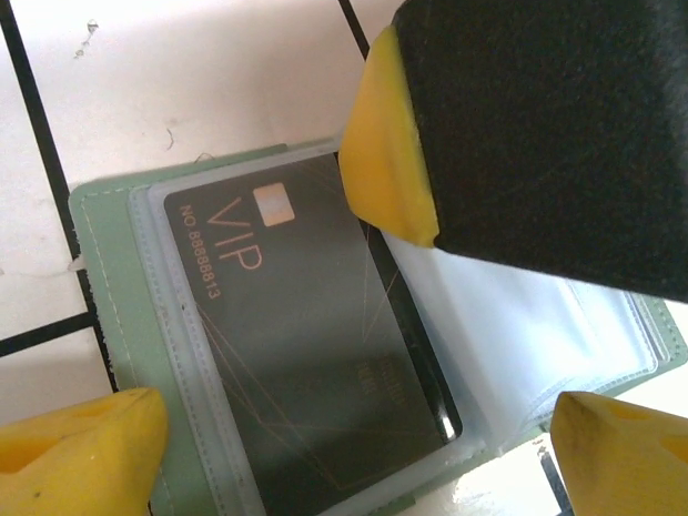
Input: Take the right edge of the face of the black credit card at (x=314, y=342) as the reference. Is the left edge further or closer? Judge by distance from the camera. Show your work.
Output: Normal (right, down, forward): [0.24, -0.25, -0.94]
Result: Closer
